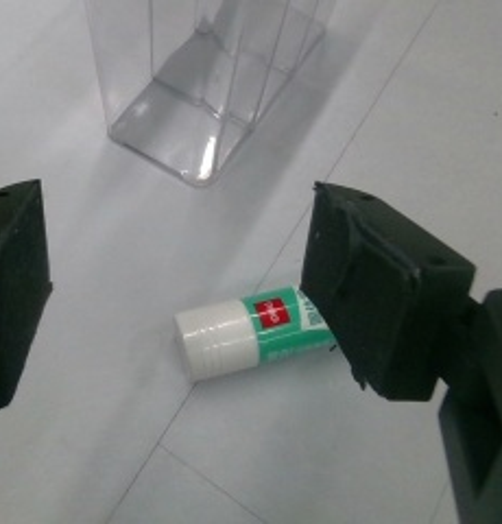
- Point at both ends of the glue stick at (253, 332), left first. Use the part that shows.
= (181, 351) and (327, 312)
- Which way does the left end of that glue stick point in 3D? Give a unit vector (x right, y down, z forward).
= [-0.94, 0.25, -0.22]
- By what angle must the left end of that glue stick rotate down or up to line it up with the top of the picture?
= turn it up by 15 deg
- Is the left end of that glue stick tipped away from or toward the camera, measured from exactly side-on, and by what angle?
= toward the camera by 11 deg
